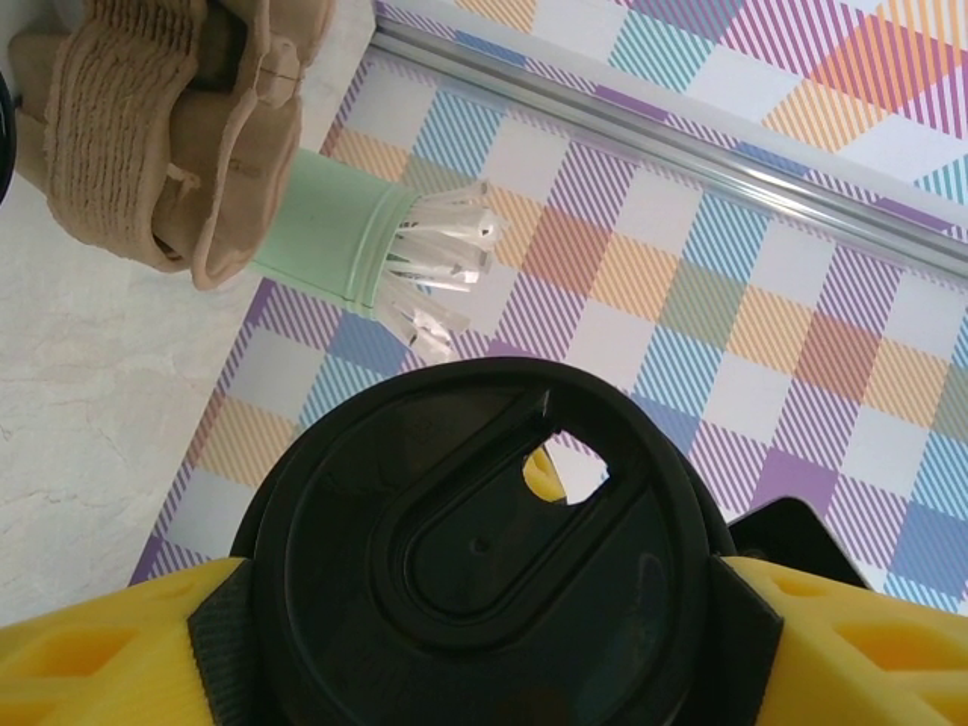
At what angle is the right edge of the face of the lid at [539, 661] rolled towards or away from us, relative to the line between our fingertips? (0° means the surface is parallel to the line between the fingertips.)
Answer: Away from us by 1°.
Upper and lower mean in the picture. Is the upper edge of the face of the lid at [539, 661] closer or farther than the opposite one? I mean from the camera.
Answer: Farther.
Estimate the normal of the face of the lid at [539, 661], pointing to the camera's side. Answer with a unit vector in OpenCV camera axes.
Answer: x=0.02, y=-0.60, z=-0.80
